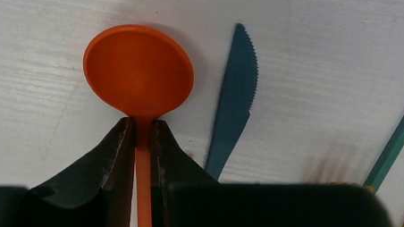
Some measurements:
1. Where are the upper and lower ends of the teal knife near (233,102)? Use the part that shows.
(252,25) and (214,178)
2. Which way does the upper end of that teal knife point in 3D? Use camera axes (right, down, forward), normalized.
x=0.18, y=-0.86, z=-0.48
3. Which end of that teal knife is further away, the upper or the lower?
The lower end
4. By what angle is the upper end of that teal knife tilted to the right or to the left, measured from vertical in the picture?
To the right by 14 degrees
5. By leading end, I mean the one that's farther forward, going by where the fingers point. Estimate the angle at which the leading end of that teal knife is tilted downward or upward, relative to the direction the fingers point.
Upward by 65 degrees
